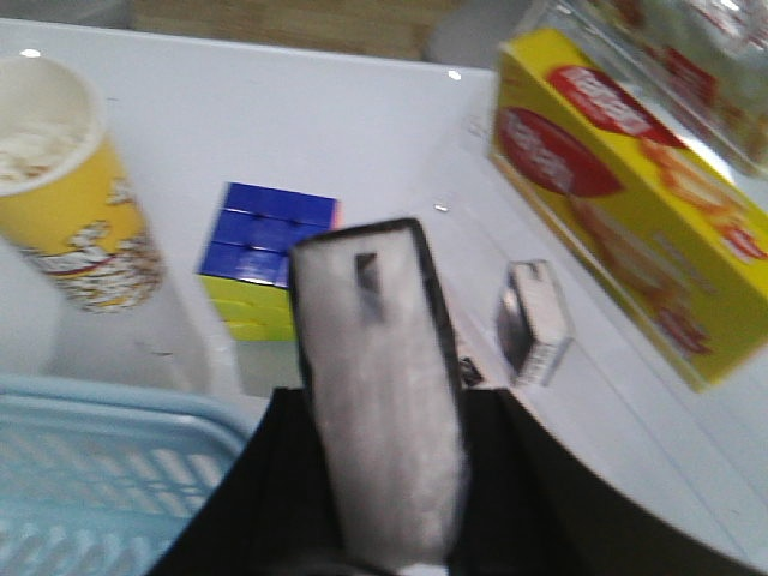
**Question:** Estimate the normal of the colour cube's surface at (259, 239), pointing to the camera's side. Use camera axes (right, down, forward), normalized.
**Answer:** [0.05, -0.54, -0.84]

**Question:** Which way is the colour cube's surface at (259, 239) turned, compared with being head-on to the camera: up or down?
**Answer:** up

